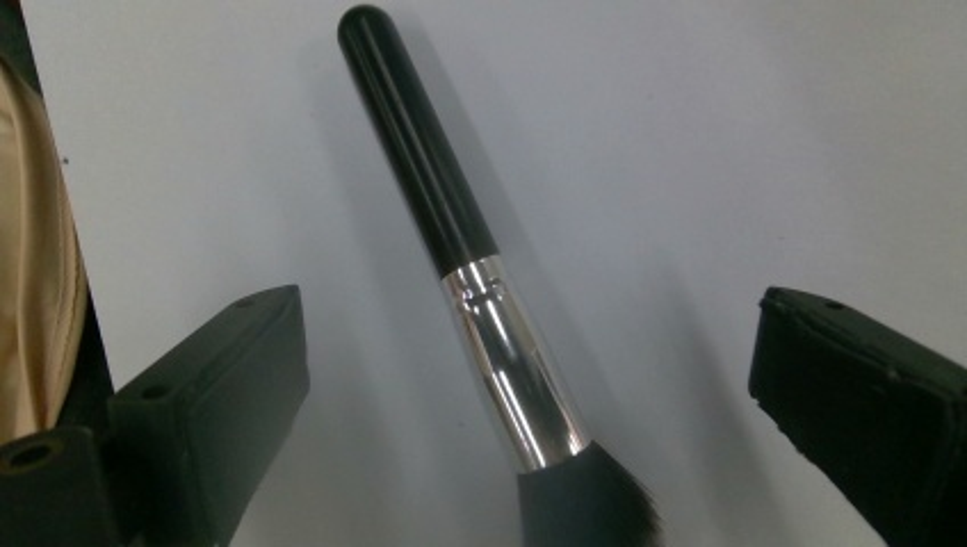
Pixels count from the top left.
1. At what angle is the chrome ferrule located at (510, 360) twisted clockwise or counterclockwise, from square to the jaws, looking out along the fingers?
Counterclockwise by 28 degrees.
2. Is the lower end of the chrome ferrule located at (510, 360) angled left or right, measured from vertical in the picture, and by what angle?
Right by 25 degrees.
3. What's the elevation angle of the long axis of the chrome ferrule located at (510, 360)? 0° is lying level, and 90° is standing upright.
2 degrees.
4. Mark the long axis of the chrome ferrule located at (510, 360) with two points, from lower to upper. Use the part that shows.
(558, 462) and (466, 264)
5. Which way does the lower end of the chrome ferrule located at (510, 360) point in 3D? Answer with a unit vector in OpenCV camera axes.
(0.42, 0.90, -0.14)
